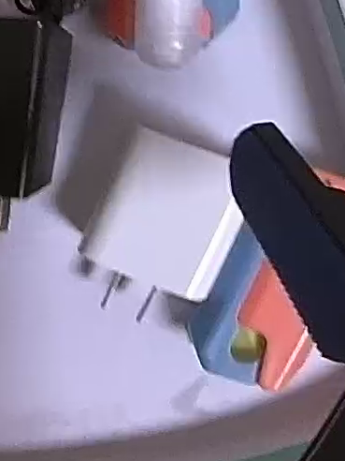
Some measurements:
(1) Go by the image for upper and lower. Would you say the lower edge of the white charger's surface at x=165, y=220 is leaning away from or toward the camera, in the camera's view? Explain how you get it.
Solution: Normal (right, down, forward): (0.02, 0.19, -0.98)
Result: Away from the camera
